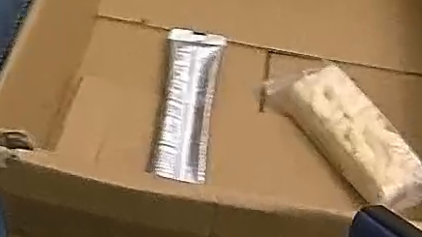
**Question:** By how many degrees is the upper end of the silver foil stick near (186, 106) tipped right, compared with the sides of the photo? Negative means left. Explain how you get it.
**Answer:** Ends: upper (198, 31); lower (174, 181)
Result: 9

